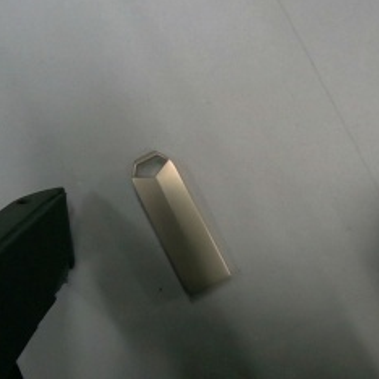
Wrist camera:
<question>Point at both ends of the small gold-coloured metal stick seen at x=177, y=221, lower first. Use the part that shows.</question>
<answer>x=212, y=288 and x=143, y=156</answer>
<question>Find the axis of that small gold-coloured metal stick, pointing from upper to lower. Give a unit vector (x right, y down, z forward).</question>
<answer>[0.47, 0.88, -0.10]</answer>
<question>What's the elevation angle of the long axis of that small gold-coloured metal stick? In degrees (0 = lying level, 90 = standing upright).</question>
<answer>2 degrees</answer>
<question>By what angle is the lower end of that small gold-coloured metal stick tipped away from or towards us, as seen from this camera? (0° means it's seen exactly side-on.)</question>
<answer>towards us by 2 degrees</answer>
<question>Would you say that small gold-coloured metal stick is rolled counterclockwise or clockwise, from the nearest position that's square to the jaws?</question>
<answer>counterclockwise</answer>
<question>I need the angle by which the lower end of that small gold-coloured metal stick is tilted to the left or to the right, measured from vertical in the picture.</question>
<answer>to the right by 28 degrees</answer>
